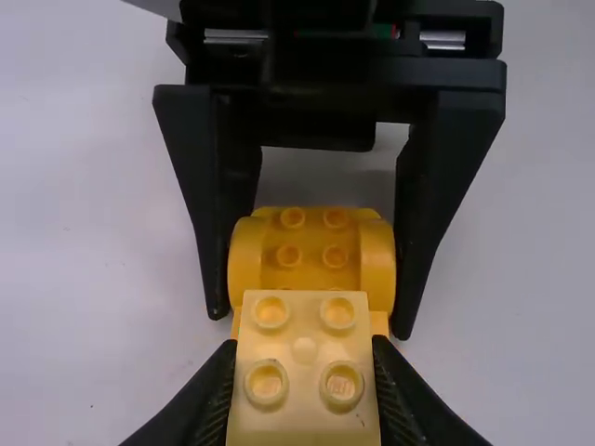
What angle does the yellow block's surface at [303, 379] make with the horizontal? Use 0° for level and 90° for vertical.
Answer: 3°.
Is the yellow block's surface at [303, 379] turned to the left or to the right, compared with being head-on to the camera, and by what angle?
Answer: Left by 2°.
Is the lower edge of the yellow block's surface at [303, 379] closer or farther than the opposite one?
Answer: Closer.
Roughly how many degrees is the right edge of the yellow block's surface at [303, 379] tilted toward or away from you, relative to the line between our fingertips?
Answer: Toward by 1°.
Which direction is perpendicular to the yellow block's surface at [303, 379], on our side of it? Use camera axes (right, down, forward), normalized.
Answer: x=-0.04, y=-0.58, z=-0.81
